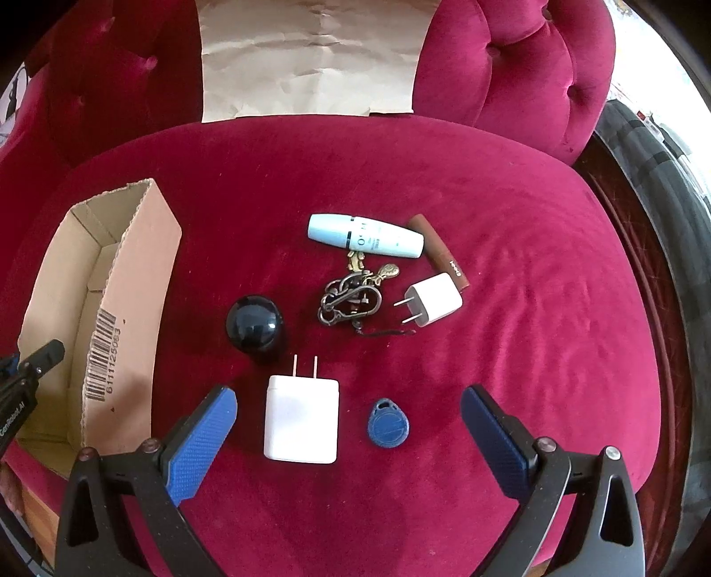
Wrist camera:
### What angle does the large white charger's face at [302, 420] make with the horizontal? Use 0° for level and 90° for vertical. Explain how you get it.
Normal (right, down, forward): [0.09, -0.42, -0.90]
Up: [0.09, -0.43, -0.90]
Result: 1°

